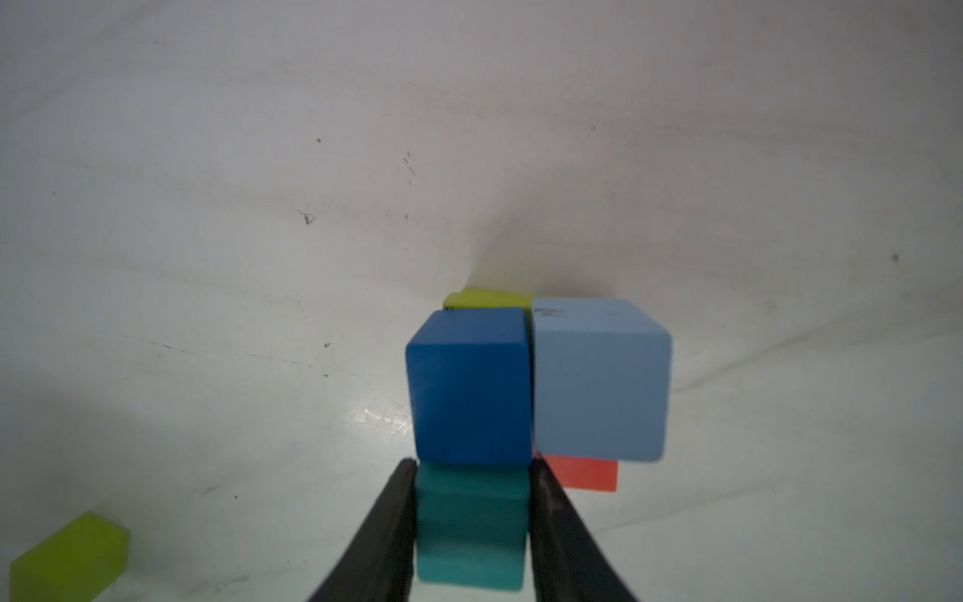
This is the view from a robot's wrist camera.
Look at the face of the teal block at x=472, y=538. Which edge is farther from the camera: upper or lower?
The lower edge.

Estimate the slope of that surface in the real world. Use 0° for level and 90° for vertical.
2 deg.

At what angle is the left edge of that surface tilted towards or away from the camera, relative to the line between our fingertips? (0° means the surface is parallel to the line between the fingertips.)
6 deg away from the camera.

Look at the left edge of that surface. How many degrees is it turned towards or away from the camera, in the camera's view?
8 deg away from the camera.

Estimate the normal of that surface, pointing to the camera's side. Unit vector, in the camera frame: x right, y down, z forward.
x=-0.07, y=0.22, z=-0.97

